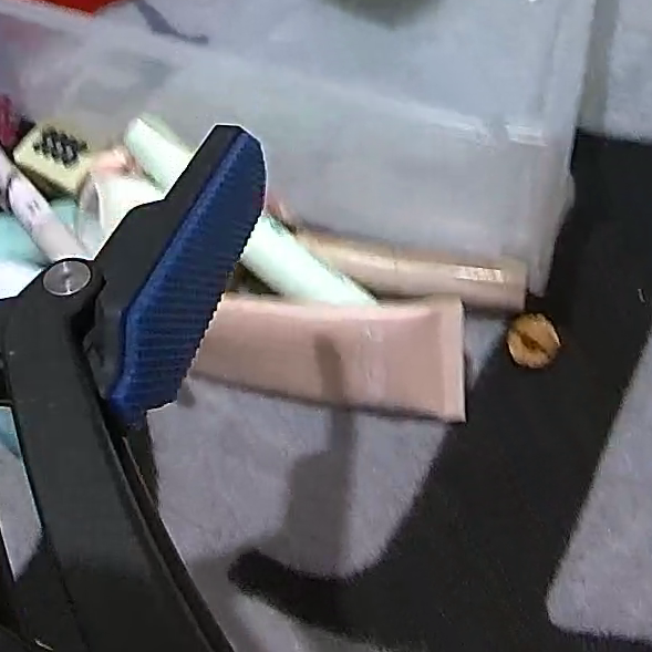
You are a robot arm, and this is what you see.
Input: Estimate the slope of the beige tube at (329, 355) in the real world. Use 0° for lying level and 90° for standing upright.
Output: 1°
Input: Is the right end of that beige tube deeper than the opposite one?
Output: no
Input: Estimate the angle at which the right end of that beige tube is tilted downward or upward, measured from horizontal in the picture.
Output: 7° down
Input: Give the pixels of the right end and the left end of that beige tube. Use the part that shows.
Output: (465, 367) and (195, 332)
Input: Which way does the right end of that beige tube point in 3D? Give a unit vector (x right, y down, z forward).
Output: [0.98, 0.10, -0.20]
